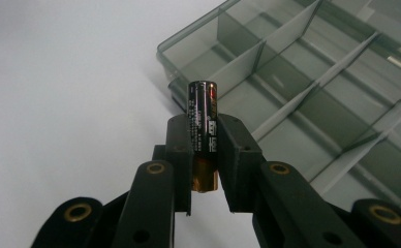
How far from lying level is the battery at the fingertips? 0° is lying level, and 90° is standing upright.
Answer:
10 degrees
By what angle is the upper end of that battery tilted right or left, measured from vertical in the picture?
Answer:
Left by 1 degree
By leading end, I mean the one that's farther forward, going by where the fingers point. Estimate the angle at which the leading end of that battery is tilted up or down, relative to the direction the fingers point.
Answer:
Up by 60 degrees
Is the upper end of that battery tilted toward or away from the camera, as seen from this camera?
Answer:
Away
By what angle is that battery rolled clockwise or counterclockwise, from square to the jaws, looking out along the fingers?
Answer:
0 degrees
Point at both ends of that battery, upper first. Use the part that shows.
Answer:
x=203, y=80 and x=205, y=191
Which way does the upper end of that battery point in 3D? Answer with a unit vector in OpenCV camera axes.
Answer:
x=-0.02, y=-0.98, z=0.21
